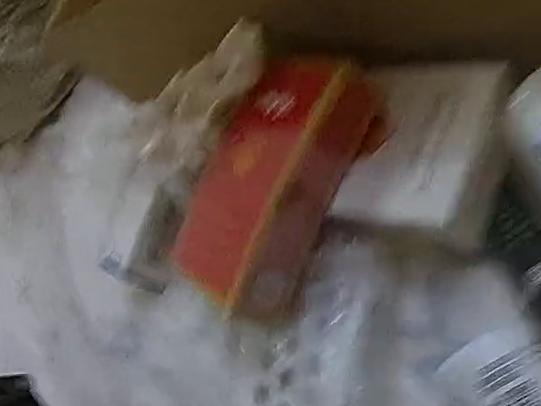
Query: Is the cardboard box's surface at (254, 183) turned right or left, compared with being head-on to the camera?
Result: left
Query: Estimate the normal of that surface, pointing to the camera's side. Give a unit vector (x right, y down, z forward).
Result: [-0.69, -0.30, -0.65]
